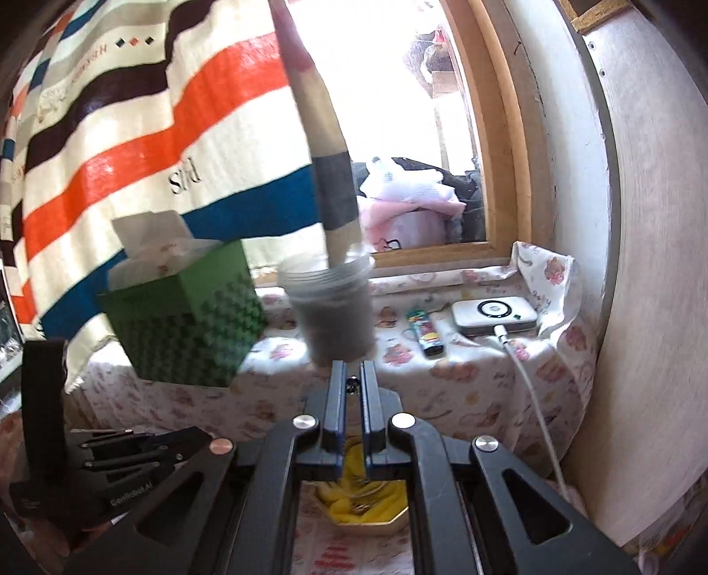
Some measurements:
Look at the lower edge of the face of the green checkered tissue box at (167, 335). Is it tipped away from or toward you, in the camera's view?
Away

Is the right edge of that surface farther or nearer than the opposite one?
Nearer

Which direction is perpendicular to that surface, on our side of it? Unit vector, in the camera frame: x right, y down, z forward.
(-0.08, 0.40, -0.91)

